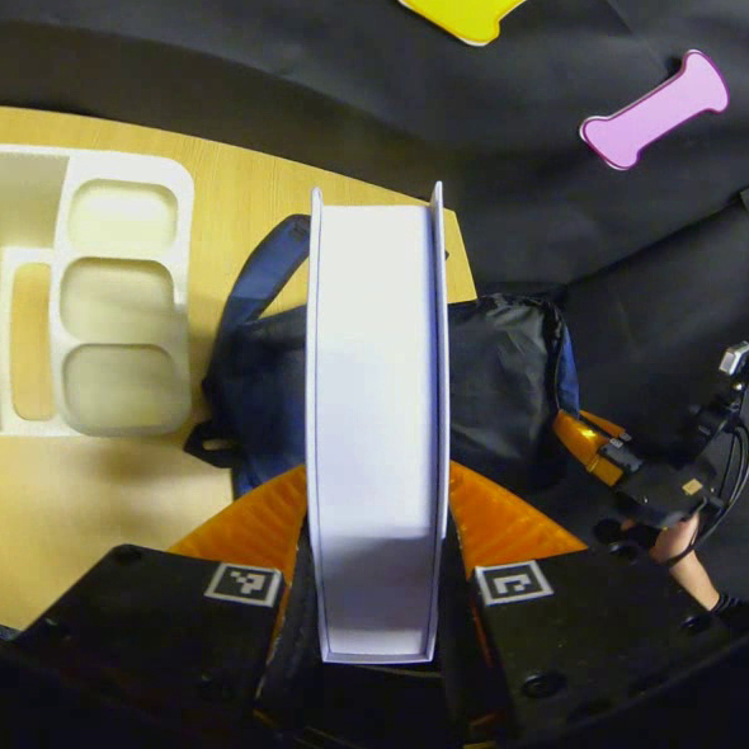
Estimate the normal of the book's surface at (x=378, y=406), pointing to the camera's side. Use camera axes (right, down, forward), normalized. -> (-0.03, 0.02, -1.00)
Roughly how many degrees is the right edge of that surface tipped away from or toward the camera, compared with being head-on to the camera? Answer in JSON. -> {"direction": "toward", "degrees": 1}
